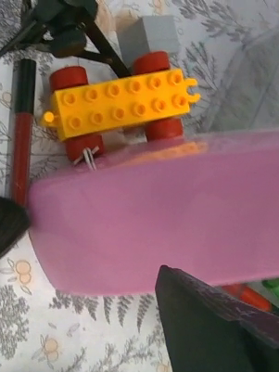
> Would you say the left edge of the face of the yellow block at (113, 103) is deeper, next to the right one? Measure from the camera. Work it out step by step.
Normal (right, down, forward): (0.39, -0.05, -0.92)
Result: No.
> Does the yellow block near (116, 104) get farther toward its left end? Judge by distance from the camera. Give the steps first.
Ends: left (40, 121); right (198, 86)
Axis, right to left (right, down, forward): (-0.90, 0.23, -0.38)
Result: No.
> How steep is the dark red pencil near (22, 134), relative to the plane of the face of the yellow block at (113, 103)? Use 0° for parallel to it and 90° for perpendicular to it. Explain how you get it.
Ends: lower (18, 205); upper (26, 59)
Axis, upper to lower (right, down, forward): (-0.02, 0.99, -0.17)
Other normal: (0.39, -0.05, -0.92)
Result: 6 degrees.
